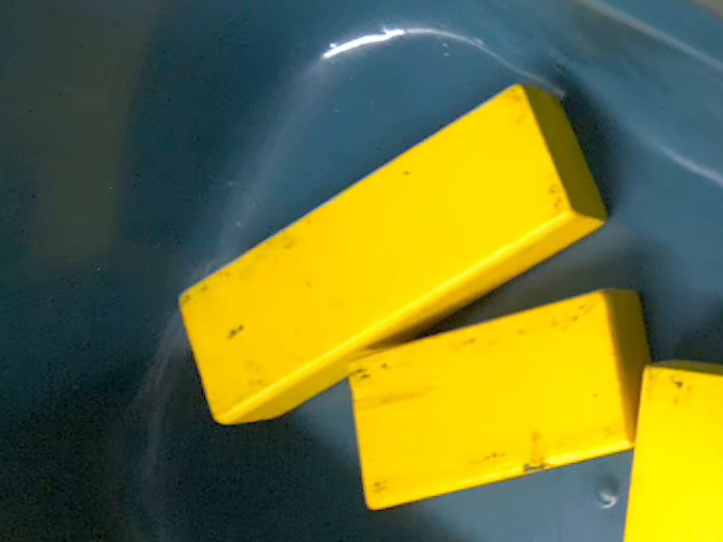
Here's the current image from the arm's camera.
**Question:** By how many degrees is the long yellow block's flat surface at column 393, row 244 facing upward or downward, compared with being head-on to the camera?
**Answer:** Up by 8 deg

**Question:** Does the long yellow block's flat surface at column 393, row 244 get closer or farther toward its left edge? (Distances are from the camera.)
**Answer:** Farther

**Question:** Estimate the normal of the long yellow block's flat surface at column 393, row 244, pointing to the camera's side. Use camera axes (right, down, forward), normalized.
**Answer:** x=-0.68, y=-0.08, z=-0.73

